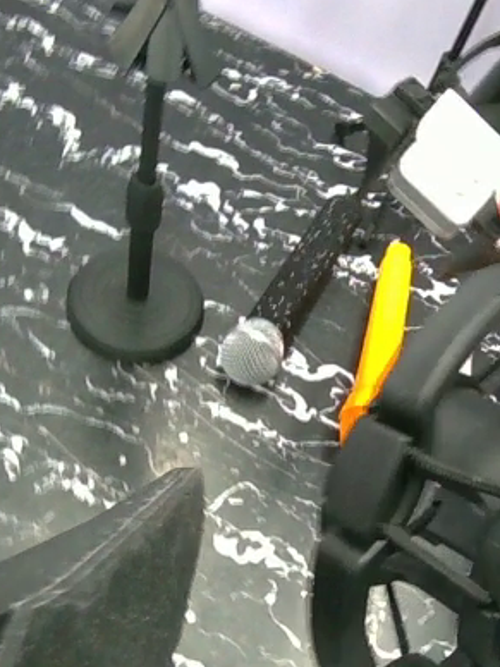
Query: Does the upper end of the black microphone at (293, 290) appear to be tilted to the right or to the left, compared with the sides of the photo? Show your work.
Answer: Ends: upper (353, 193); lower (236, 383)
Result: Right
